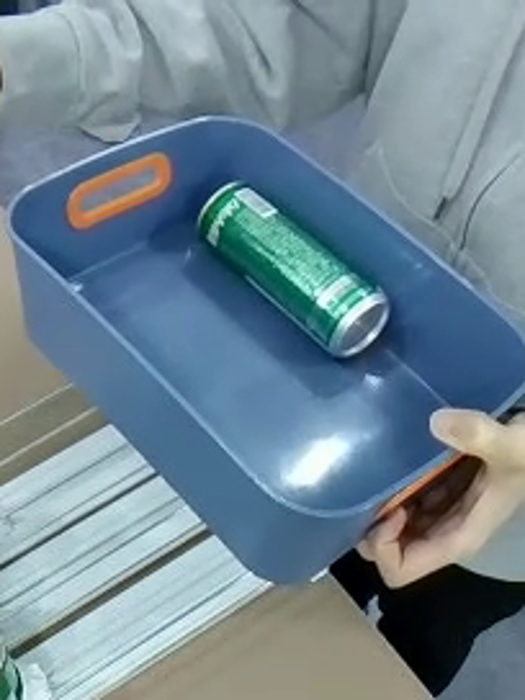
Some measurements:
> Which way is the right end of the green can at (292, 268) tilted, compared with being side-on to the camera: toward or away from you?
Toward.
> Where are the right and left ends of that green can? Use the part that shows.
(373, 340) and (210, 198)
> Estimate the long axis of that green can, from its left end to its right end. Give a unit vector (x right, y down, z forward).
(0.65, 0.63, -0.42)
